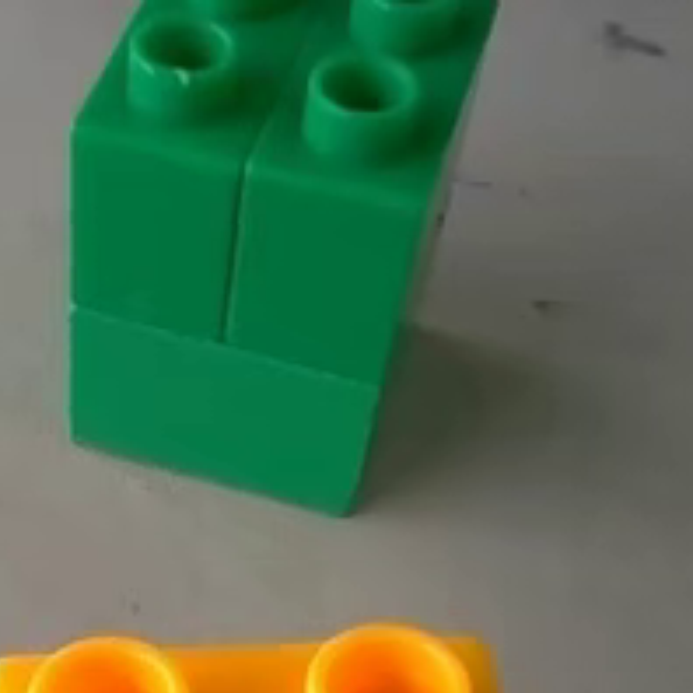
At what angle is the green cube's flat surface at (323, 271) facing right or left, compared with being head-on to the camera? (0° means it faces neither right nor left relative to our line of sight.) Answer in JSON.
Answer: {"direction": "left", "degrees": 15}
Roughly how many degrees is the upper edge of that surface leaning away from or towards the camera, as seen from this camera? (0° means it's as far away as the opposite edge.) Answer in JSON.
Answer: {"direction": "towards", "degrees": 36}
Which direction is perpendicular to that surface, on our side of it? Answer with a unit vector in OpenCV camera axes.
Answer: x=-0.20, y=0.61, z=-0.76
